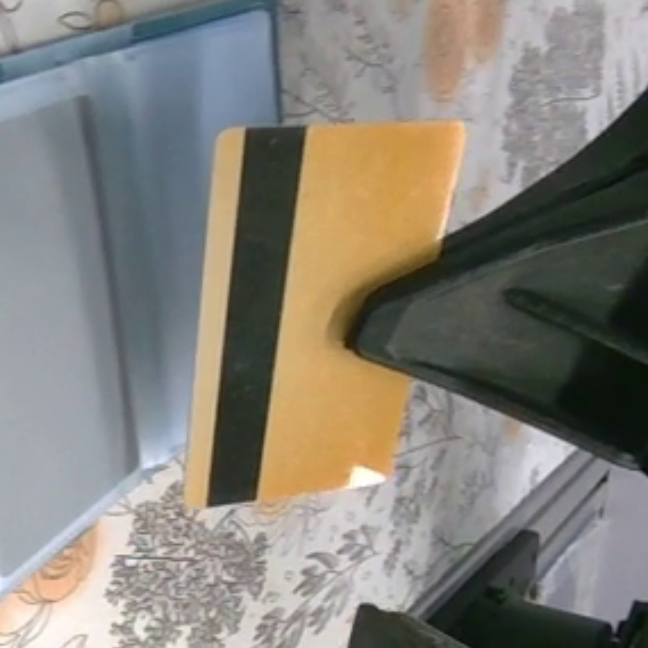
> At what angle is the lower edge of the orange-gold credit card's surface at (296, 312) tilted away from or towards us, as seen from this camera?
24° away
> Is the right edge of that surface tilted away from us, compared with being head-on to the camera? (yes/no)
yes
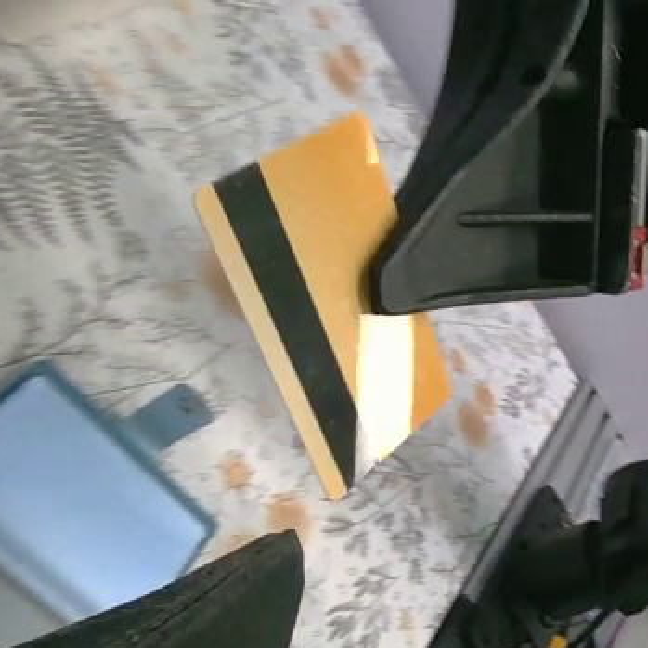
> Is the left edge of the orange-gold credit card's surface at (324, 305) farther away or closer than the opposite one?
closer
